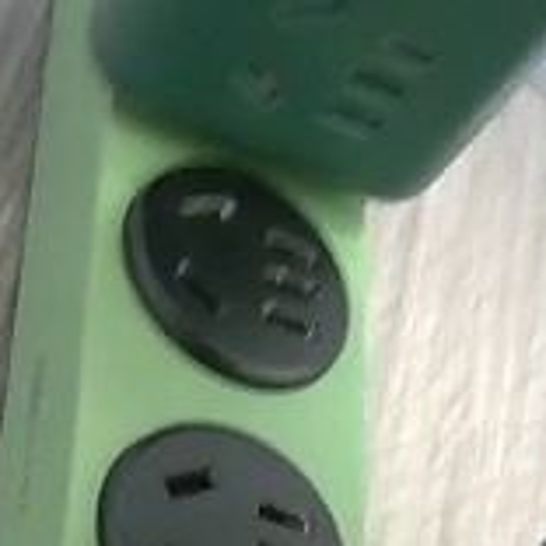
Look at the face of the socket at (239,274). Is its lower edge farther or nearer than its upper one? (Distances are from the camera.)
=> nearer
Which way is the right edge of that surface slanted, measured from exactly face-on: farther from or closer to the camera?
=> farther
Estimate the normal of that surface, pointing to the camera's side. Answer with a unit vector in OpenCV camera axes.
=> [0.55, -0.47, -0.69]
